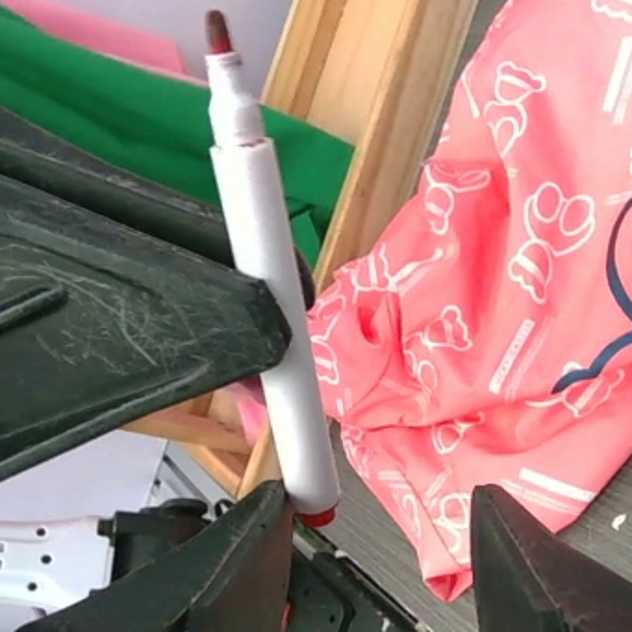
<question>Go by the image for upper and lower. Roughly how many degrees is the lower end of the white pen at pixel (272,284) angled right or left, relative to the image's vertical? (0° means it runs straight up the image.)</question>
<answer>12° right</answer>
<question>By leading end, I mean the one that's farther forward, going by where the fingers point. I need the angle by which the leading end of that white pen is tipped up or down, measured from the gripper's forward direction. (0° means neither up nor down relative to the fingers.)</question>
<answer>71° up</answer>
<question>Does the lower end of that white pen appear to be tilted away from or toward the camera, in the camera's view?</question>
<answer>away from the camera</answer>
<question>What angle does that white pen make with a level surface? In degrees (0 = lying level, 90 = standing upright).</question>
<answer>37°</answer>
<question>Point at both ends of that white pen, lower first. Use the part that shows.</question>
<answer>(325,524) and (213,11)</answer>
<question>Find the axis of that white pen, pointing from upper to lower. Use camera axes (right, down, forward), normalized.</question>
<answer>[0.17, 0.90, 0.39]</answer>
